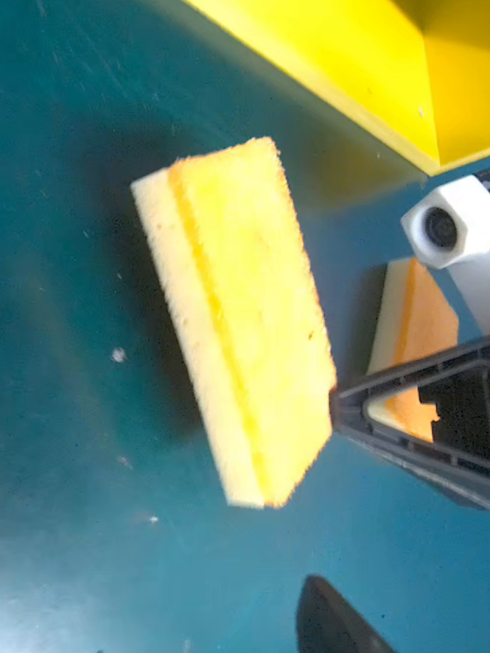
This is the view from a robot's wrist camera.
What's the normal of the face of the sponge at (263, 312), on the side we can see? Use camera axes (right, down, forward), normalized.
(0.81, -0.12, -0.58)
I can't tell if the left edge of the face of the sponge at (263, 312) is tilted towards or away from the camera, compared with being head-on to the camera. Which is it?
towards
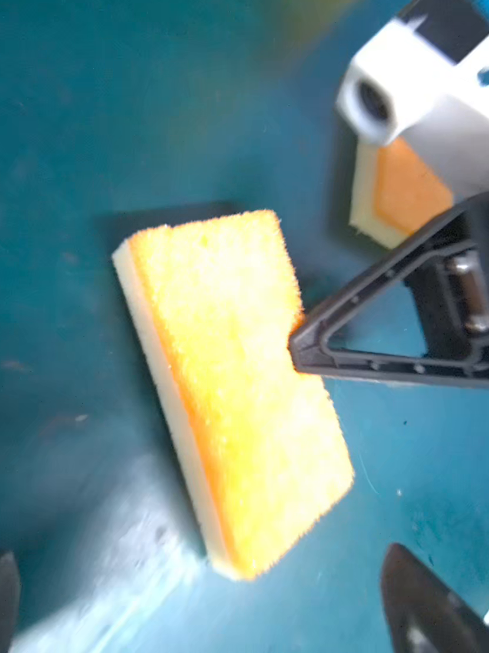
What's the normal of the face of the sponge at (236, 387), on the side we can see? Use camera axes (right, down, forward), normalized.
(0.59, -0.16, -0.79)
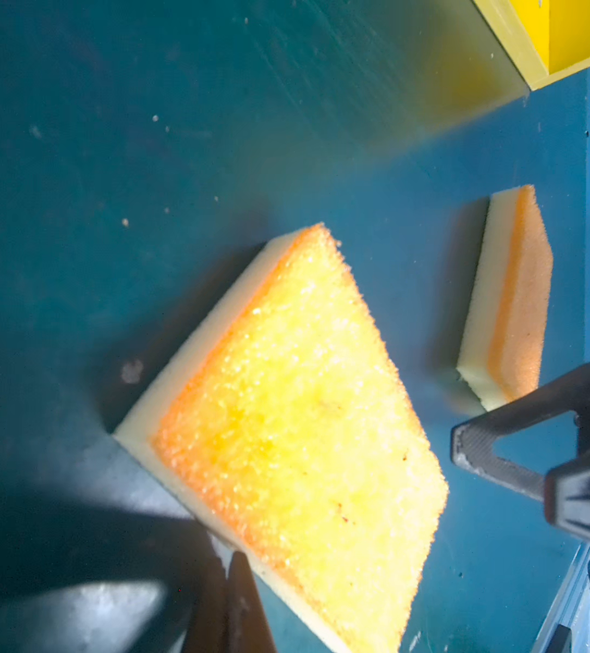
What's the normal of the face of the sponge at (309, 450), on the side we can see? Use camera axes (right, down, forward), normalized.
(0.70, -0.09, -0.71)
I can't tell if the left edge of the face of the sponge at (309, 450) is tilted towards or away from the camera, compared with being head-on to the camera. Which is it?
towards
